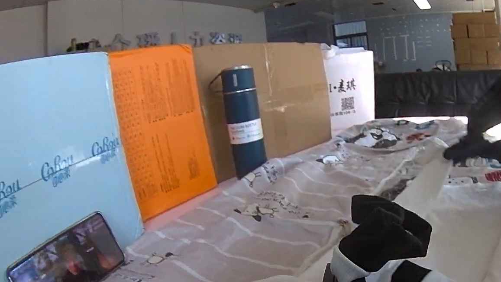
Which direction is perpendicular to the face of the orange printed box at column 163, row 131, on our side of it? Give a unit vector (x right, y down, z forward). [0.68, -0.04, -0.74]
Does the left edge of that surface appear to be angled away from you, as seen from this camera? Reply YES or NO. NO
